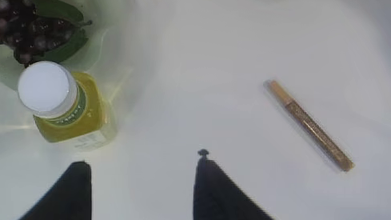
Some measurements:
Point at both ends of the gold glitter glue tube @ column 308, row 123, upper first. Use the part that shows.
column 270, row 81 and column 349, row 170

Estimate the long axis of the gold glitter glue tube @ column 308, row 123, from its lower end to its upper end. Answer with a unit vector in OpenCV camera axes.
[-0.63, -0.78, 0.08]

